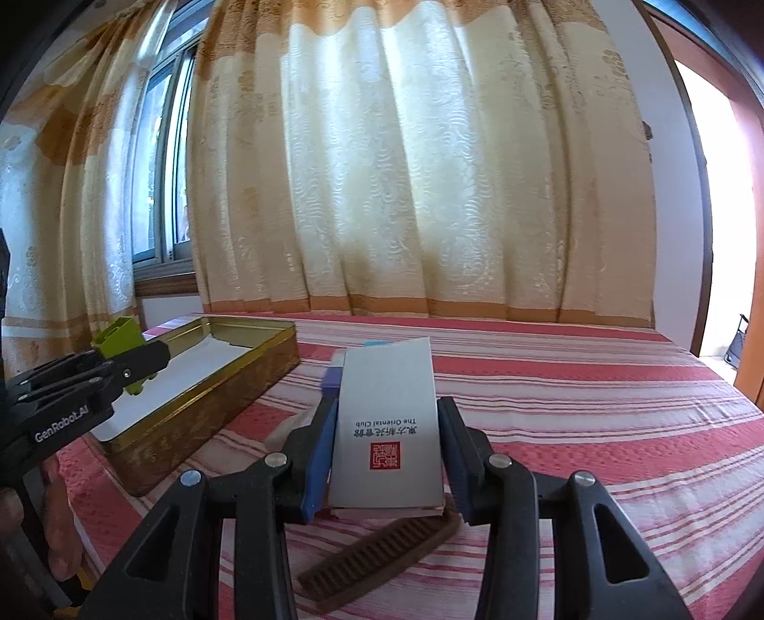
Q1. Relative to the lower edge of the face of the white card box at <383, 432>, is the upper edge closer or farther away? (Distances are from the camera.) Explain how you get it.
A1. Normal (right, down, forward): (-0.14, -0.75, -0.65)
Result: farther away

